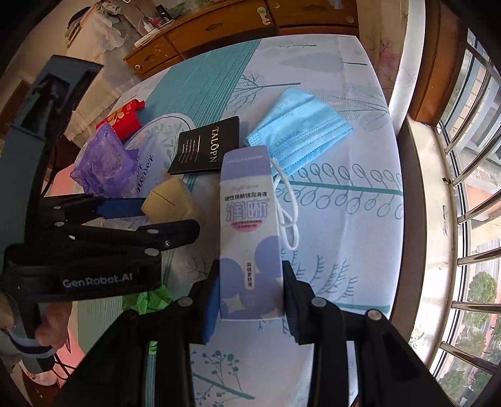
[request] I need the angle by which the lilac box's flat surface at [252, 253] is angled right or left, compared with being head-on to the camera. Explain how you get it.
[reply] Normal (right, down, forward): x=-0.16, y=-0.34, z=-0.93
Result: Left by 9°.
